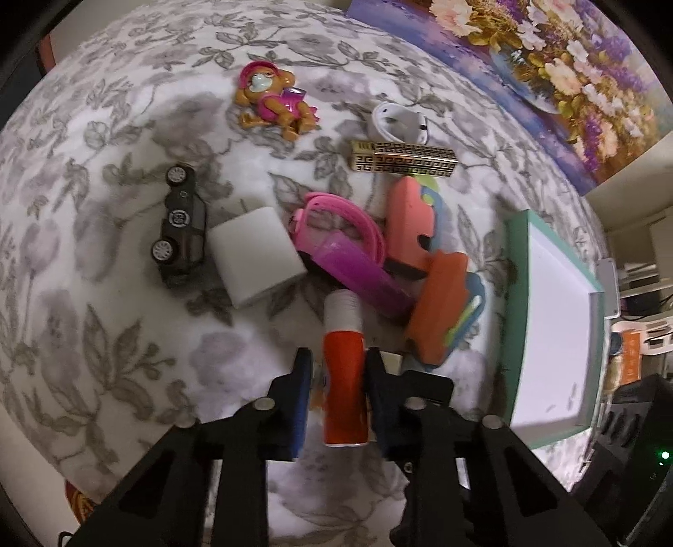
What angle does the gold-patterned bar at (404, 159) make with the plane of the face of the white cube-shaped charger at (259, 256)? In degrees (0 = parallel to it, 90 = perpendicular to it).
15°.
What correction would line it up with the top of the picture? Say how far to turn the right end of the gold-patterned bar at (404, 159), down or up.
Turn it 4° up.
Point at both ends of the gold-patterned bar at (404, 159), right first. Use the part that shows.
(457, 164) and (350, 157)
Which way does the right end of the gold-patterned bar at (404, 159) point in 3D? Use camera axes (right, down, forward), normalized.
x=1.00, y=-0.04, z=0.01
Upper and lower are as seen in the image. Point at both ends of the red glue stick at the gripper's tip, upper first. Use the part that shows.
(341, 290) and (348, 445)
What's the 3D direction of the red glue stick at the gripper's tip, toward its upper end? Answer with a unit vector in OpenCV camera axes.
x=-0.04, y=-0.85, z=0.53
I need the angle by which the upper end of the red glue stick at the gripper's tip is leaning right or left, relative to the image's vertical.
3° left.
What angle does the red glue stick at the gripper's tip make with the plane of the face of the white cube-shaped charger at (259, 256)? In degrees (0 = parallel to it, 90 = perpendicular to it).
18°.
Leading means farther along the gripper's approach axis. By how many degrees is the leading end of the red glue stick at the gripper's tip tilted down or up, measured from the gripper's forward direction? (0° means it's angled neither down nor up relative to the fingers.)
46° up.
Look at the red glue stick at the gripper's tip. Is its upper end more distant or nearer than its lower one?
More distant.
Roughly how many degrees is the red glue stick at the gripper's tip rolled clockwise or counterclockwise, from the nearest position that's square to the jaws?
3° counterclockwise.
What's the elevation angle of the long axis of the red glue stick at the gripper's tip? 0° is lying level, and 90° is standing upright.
19°.
